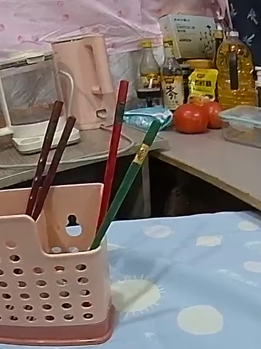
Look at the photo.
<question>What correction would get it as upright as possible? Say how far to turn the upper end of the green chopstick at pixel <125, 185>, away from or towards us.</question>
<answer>turn it towards us by 3 degrees</answer>
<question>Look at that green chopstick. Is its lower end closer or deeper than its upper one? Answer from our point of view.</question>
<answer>deeper</answer>
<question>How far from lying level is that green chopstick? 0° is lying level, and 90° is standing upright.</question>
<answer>60 degrees</answer>
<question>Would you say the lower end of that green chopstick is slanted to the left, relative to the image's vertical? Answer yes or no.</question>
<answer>yes</answer>
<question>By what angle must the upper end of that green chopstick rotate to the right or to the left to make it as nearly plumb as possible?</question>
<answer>turn it left by 30 degrees</answer>
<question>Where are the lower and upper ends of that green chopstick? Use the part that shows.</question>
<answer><92, 251> and <159, 119></answer>
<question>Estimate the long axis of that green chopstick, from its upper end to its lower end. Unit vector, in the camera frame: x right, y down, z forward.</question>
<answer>(-0.44, 0.86, 0.24)</answer>
